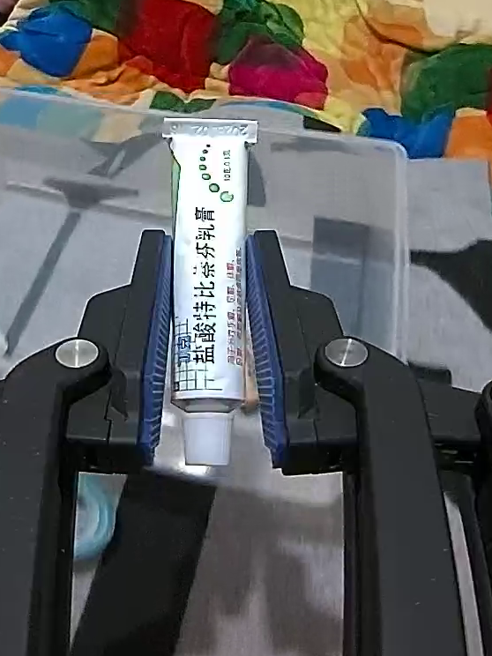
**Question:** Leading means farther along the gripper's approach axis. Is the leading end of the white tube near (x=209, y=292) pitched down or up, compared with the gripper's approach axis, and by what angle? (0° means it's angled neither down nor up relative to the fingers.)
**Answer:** 37 degrees up

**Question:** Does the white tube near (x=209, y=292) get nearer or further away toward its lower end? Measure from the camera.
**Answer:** nearer

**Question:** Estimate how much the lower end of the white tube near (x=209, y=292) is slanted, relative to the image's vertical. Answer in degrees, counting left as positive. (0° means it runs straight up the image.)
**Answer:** 0

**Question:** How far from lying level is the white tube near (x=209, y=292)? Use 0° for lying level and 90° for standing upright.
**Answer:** 17 degrees

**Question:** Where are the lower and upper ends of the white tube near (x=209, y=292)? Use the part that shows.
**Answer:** (x=208, y=464) and (x=208, y=118)

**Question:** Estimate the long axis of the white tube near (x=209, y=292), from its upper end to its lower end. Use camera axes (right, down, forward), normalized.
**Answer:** x=0.03, y=0.96, z=-0.27

